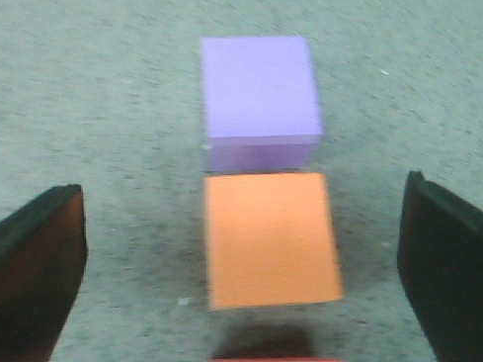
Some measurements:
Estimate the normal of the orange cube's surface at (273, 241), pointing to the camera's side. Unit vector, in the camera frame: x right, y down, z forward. (0.07, -0.27, -0.96)
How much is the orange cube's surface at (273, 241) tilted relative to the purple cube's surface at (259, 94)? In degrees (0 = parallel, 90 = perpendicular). 1 deg
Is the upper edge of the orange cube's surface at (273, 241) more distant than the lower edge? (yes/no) Yes
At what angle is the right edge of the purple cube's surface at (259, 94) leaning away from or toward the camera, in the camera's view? Away from the camera by 6 deg
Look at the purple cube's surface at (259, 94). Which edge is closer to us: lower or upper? The lower edge
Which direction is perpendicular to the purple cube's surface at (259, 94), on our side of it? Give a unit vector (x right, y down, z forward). (0.06, -0.26, -0.96)
